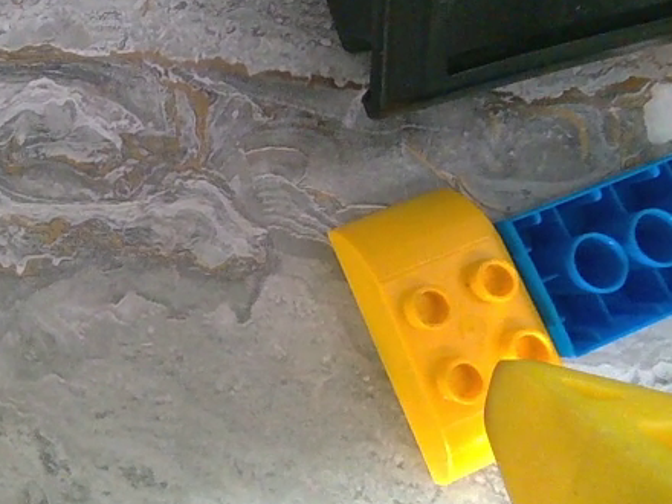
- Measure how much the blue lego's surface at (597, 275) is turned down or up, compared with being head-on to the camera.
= 12 deg up.
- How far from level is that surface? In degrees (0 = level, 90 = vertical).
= 5 deg.
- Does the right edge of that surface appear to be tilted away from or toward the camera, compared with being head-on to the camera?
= Away.
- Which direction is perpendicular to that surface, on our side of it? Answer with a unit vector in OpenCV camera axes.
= x=0.23, y=-0.19, z=-0.95
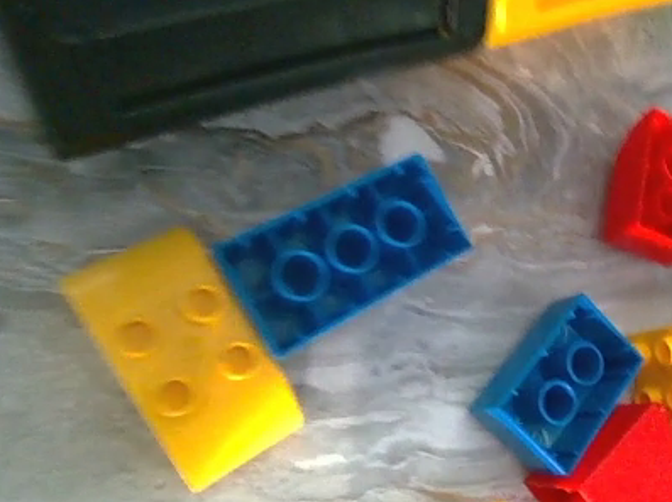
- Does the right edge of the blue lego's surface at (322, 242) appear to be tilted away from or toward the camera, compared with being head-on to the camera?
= Away.
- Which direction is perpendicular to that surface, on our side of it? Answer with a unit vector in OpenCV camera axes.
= x=0.30, y=-0.23, z=-0.93
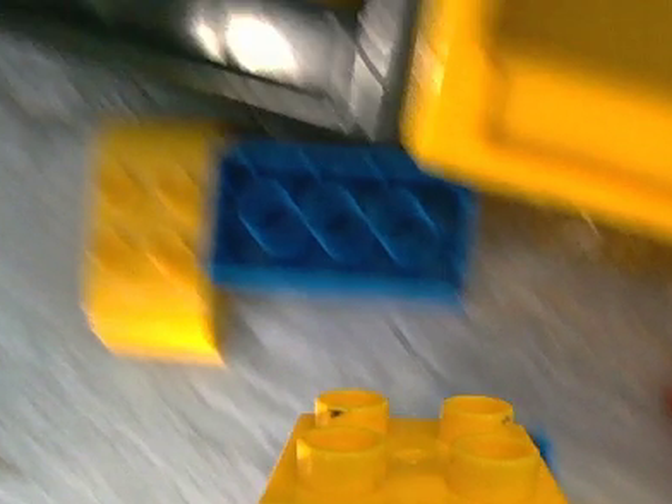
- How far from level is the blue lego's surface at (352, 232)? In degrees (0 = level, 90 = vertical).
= 1 deg.
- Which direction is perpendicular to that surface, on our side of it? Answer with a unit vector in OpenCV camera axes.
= x=-0.11, y=-0.22, z=-0.97
